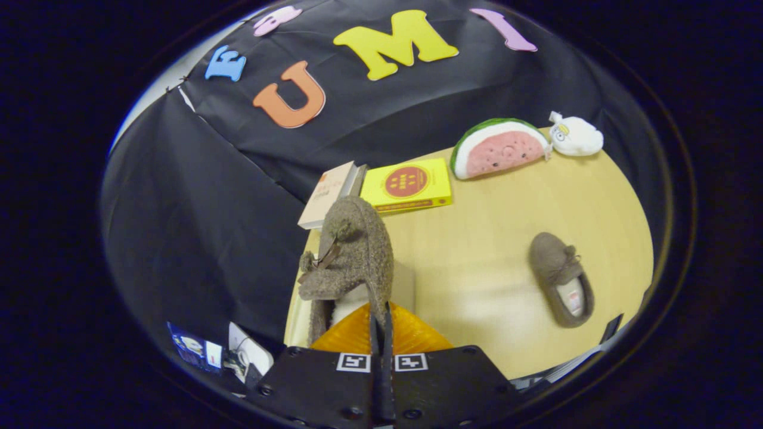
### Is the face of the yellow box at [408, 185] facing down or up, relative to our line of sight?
Up.

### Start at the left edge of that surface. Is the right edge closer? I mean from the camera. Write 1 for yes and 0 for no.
1

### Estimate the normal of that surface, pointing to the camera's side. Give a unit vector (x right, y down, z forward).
(-0.34, -0.54, -0.77)

